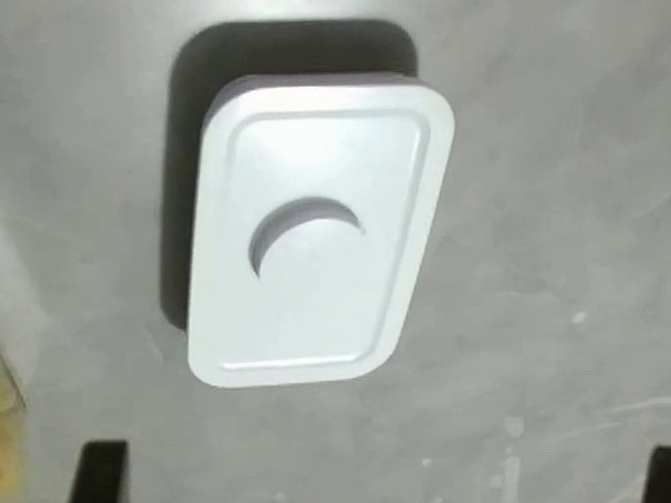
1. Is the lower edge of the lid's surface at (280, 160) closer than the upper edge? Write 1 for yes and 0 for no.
0
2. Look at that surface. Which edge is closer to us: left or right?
The left edge
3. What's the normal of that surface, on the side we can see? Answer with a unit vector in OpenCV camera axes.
x=0.25, y=0.62, z=-0.74
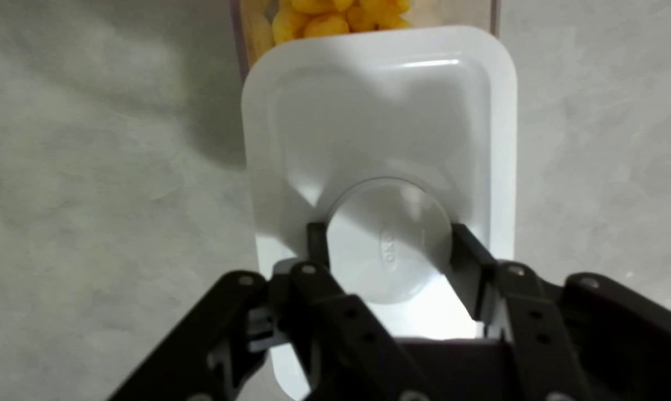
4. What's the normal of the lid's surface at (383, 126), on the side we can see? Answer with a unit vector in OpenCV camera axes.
x=0.04, y=0.28, z=-0.96
